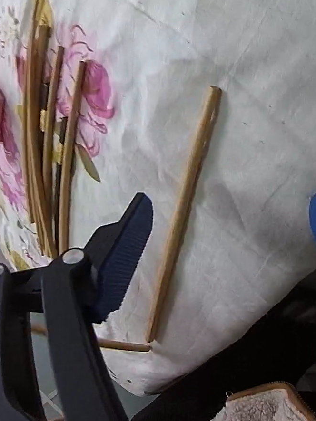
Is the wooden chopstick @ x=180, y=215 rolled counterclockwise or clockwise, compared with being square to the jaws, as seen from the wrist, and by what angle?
17 deg clockwise
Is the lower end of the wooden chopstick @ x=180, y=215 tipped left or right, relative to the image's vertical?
Left
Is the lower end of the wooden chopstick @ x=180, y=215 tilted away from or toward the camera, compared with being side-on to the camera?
Away from the camera
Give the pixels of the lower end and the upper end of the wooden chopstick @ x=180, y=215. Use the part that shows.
x=148, y=342 and x=217, y=87
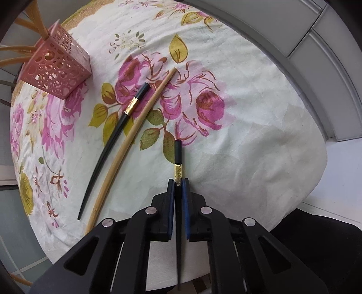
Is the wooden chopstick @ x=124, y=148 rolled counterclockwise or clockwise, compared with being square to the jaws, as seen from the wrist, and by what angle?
31 deg clockwise
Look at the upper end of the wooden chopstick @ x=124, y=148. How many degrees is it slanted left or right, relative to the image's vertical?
28 deg right
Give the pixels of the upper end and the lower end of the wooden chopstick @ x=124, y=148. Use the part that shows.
x=175, y=67 and x=87, y=235
